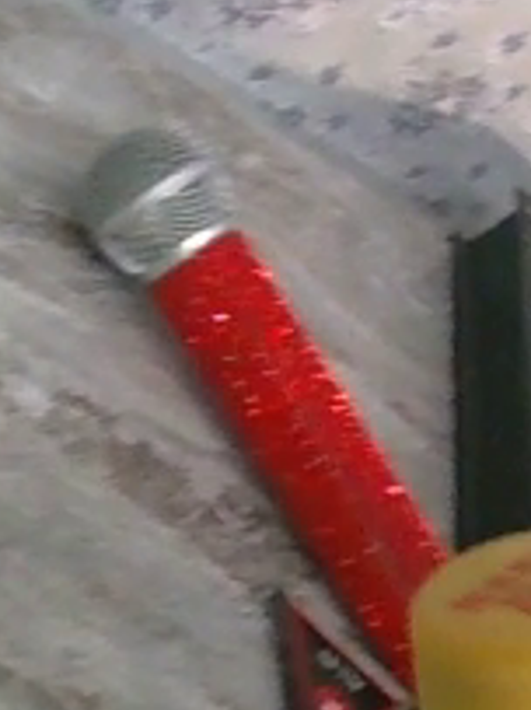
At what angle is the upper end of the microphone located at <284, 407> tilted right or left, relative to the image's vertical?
32 deg left
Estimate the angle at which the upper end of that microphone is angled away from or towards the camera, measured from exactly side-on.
5 deg towards the camera
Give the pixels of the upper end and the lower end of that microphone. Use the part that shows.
<116, 141> and <447, 665>
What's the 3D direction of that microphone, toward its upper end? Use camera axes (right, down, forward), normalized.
x=-0.54, y=-0.84, z=-0.04
